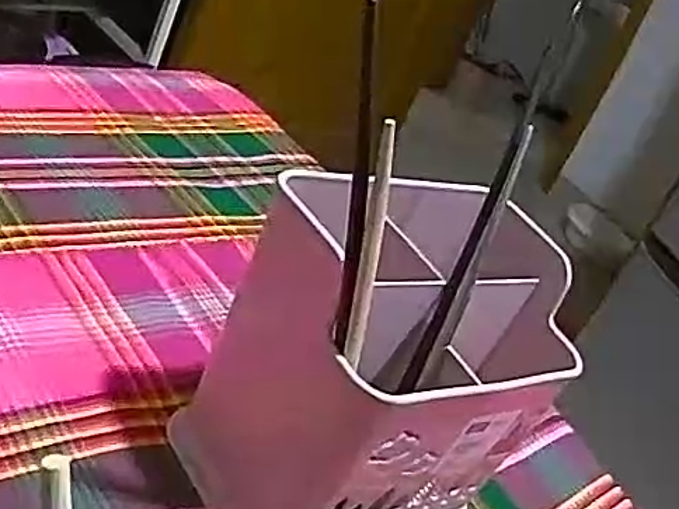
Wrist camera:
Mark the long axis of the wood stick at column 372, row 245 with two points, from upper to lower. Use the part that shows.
column 390, row 118 and column 349, row 372

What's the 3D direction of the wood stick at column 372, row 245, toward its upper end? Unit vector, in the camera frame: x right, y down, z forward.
(0.13, -0.85, -0.51)

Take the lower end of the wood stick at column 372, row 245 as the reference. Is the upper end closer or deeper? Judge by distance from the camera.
closer

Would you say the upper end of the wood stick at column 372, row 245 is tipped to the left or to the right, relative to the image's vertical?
right

